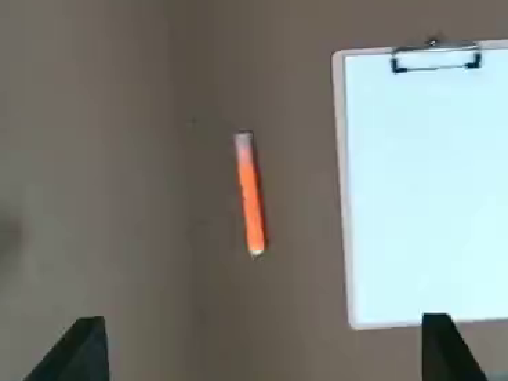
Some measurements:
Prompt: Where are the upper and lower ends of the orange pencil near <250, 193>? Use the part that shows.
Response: <242, 131> and <258, 257>

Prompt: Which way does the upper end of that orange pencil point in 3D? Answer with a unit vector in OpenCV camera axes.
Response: [-0.13, -0.98, -0.17]

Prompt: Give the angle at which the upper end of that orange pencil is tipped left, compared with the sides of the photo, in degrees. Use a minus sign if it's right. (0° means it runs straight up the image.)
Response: 7

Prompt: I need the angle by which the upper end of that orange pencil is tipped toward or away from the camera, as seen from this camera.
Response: 10 degrees toward the camera.

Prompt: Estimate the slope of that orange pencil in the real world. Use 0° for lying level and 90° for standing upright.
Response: 0 degrees.

